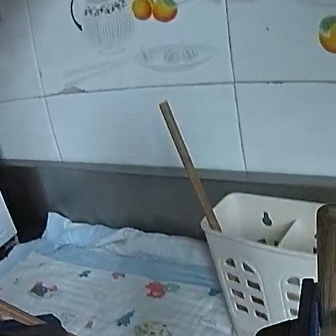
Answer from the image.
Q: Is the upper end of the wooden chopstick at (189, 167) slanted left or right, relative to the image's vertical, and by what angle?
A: Left by 23°.
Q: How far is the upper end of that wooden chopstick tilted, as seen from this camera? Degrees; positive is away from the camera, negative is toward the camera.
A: -14
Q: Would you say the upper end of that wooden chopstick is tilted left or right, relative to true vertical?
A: Left.
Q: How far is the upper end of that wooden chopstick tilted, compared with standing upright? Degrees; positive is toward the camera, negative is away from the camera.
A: -10
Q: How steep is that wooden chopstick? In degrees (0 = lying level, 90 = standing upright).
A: 76°.
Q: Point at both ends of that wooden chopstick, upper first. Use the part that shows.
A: (162, 101) and (218, 232)
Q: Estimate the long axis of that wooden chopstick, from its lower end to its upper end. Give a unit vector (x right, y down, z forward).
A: (-0.40, -0.89, -0.22)
